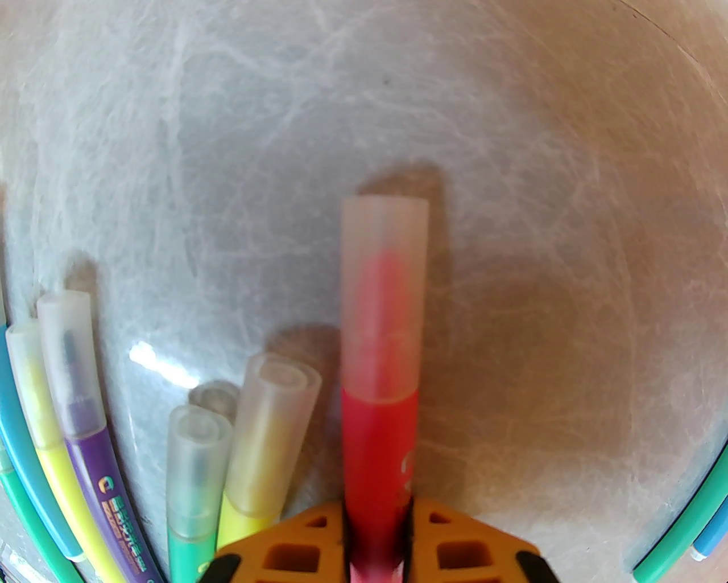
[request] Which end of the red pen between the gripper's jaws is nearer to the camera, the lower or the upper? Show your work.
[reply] Ends: upper [385, 195]; lower [374, 582]
Axis, lower to upper (right, down, forward): x=0.01, y=-0.99, z=-0.15
Result: Upper.
